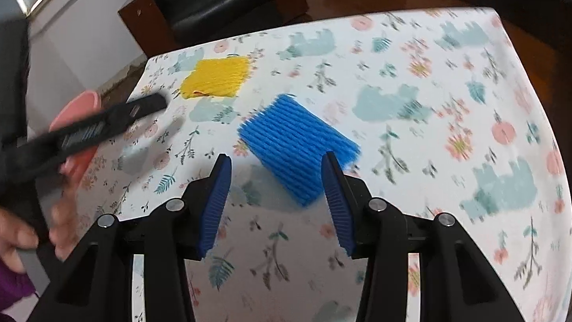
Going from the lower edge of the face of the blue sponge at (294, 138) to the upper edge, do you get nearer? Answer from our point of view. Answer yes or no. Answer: No.
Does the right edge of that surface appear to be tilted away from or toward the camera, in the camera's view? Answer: Toward.
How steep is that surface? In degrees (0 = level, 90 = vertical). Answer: 4°.
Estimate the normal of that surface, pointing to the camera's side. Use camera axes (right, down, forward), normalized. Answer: x=-0.33, y=-0.42, z=-0.84
